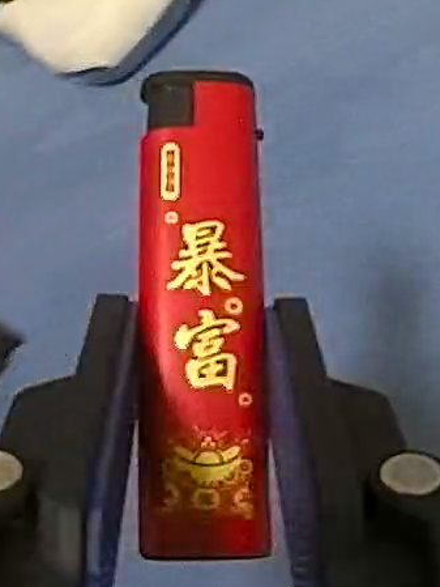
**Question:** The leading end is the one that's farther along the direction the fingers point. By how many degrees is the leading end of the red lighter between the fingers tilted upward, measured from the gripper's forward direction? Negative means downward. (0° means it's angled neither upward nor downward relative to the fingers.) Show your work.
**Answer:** Ends: upper (202,72); lower (200,558)
Axis, lower to upper (right, down, forward): x=0.00, y=-0.98, z=0.20
Fingers: x=-0.03, y=-0.48, z=0.88
Result: 50

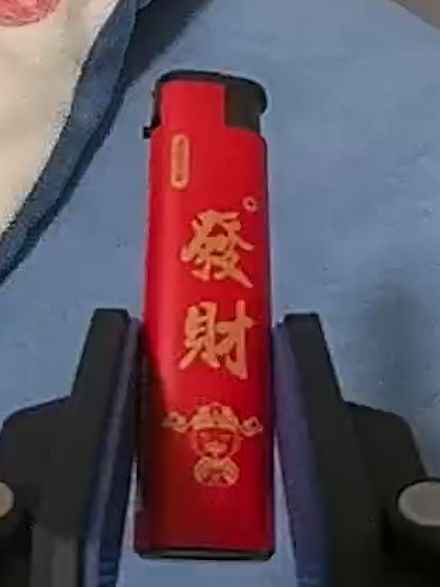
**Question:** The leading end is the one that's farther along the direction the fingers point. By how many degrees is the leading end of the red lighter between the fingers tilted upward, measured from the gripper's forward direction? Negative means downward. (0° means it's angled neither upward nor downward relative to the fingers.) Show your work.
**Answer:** Ends: upper (208,72); lower (208,558)
Axis, lower to upper (right, down, forward): x=-0.01, y=-0.89, z=0.45
Fingers: x=-0.02, y=-0.46, z=0.89
Result: 36

